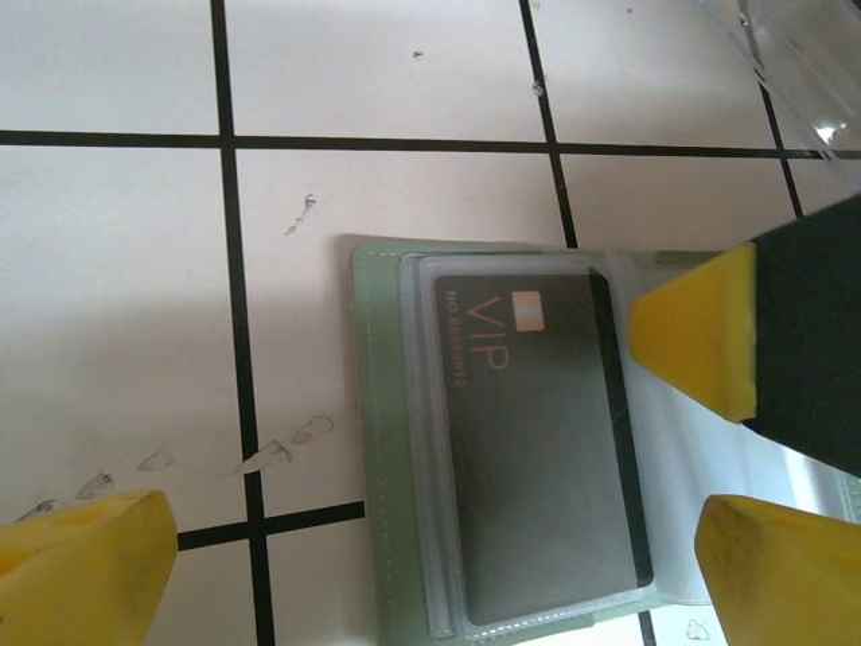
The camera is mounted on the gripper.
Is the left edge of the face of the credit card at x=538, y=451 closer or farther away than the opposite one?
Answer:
closer
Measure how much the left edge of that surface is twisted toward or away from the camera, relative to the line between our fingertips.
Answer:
16° toward
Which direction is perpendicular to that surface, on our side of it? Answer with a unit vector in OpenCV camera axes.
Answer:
x=0.27, y=-0.17, z=-0.95
